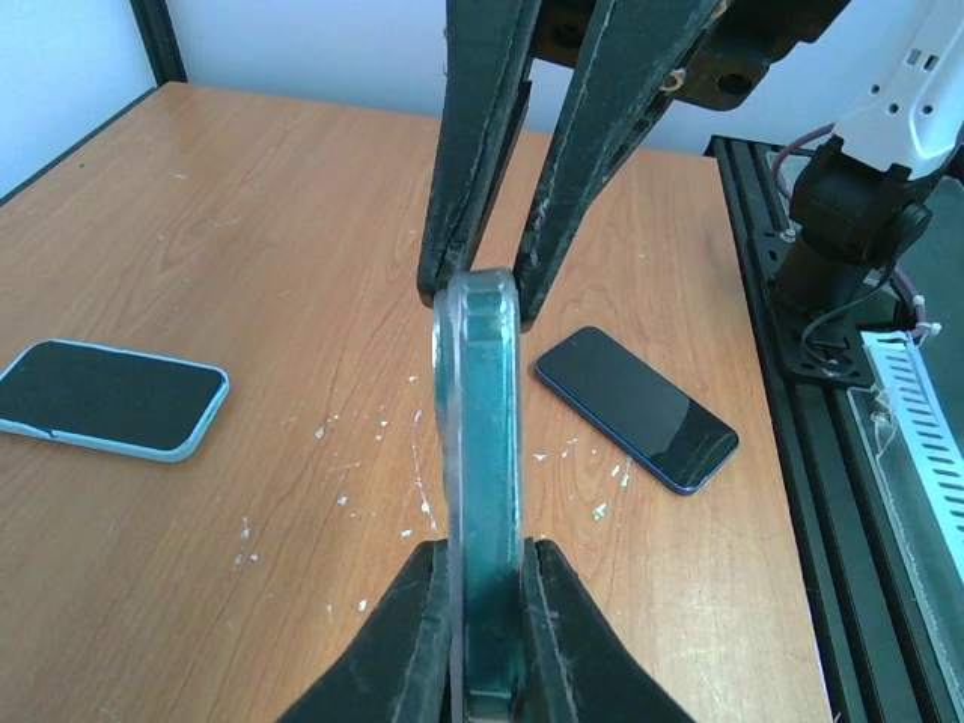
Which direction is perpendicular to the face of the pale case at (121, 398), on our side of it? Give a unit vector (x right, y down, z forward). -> x=0.07, y=-0.66, z=-0.74
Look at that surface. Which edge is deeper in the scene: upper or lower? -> Upper
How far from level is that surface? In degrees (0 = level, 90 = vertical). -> 1 degree
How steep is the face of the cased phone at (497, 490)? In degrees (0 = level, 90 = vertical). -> 35 degrees
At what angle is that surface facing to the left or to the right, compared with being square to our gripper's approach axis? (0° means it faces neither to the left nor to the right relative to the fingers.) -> 3 degrees right
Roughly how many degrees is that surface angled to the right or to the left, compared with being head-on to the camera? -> 3 degrees right
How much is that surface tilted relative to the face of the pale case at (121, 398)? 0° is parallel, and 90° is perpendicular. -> 34 degrees
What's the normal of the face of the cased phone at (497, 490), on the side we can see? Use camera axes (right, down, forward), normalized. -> x=0.03, y=-0.13, z=-0.99
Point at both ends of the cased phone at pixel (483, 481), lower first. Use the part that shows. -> (488, 722) and (479, 270)
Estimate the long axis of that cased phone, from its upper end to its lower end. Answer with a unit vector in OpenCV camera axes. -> x=0.02, y=0.99, z=-0.14
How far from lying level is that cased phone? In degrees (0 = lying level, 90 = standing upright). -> 34 degrees
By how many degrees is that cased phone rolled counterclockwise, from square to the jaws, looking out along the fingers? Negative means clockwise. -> 1
